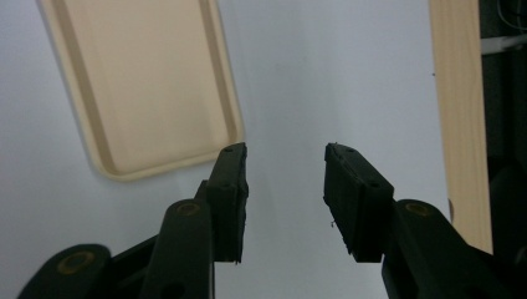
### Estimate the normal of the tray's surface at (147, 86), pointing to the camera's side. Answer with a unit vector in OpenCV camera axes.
x=0.36, y=0.10, z=-0.93

